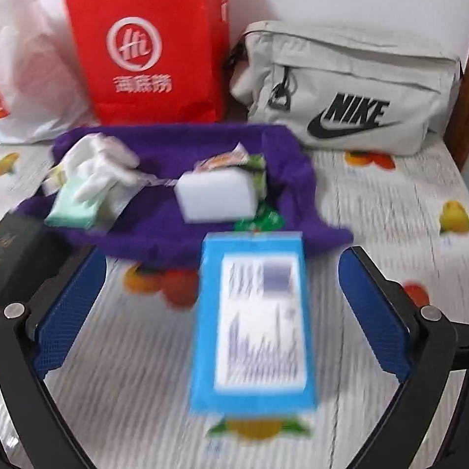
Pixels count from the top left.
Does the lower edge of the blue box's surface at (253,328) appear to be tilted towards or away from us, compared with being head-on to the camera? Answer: Towards
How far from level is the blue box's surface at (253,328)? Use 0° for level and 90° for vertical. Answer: 2°
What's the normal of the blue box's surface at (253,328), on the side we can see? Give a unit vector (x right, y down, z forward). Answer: [-0.03, -0.56, -0.83]
